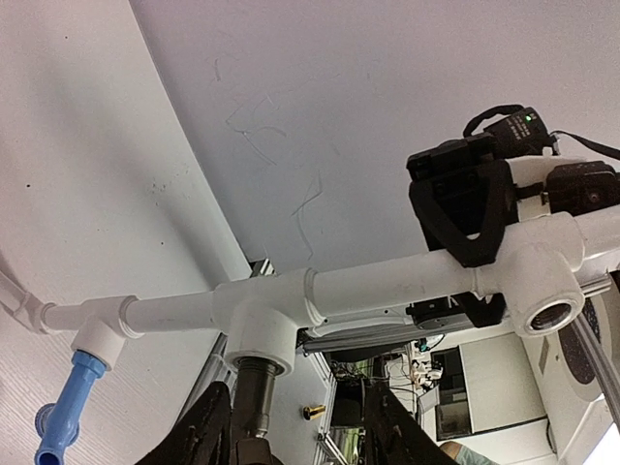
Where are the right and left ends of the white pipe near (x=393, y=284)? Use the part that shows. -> (x=473, y=266) and (x=314, y=298)
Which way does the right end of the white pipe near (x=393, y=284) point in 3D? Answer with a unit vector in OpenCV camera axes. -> x=0.93, y=-0.22, z=-0.30
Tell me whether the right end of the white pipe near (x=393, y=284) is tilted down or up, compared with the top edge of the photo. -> Up.
